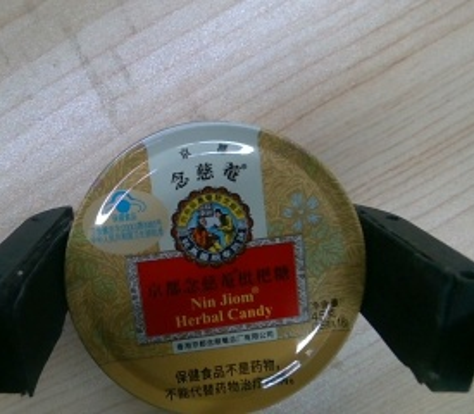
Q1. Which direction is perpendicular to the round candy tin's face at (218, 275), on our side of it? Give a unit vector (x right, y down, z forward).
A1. (0.20, 0.11, -0.97)

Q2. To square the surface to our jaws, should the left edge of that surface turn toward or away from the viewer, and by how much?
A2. turn it 2 degrees away from the viewer

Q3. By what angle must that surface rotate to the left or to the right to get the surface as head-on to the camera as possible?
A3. turn it 9 degrees left

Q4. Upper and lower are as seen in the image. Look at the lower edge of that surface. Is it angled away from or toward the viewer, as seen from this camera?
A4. away

